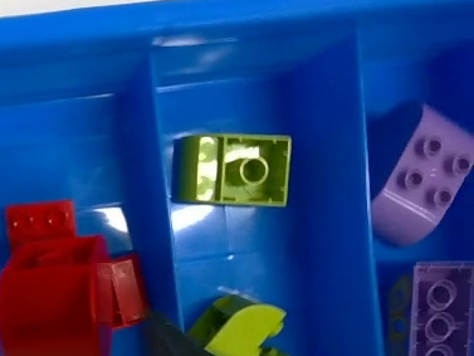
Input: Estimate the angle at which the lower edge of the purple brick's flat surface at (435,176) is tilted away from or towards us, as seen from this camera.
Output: 4° towards
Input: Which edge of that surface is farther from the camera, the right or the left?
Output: right
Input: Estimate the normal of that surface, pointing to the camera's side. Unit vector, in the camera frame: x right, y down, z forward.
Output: (0.35, -0.07, -0.93)
